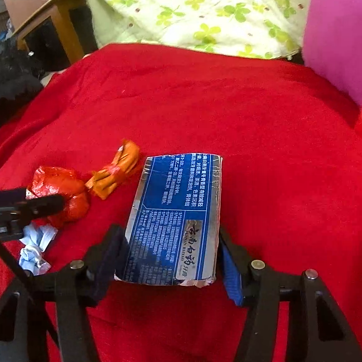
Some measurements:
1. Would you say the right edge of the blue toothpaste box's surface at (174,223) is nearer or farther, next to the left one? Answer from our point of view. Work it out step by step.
Normal (right, down, forward): [-0.15, -0.58, -0.80]
Result: nearer
